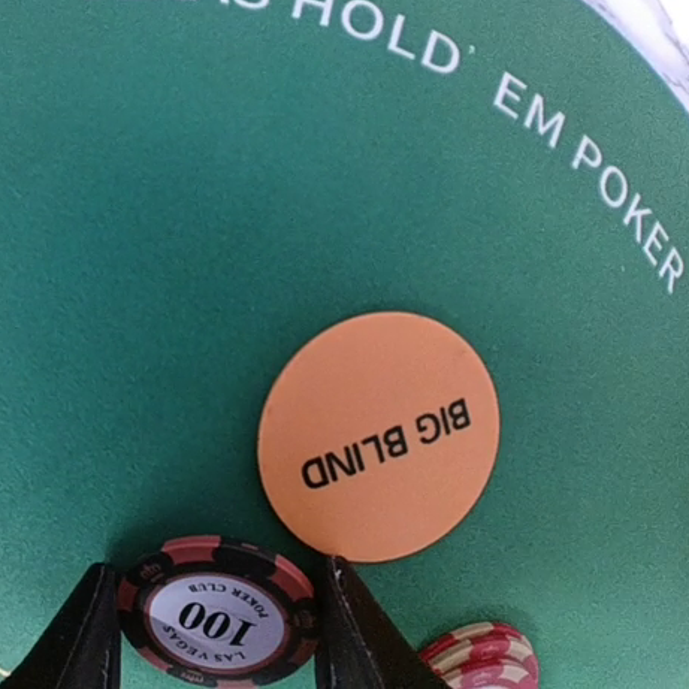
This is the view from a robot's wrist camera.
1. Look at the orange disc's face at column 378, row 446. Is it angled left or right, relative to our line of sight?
Right.
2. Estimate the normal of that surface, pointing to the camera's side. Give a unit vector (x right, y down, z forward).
[0.26, 0.06, -0.96]
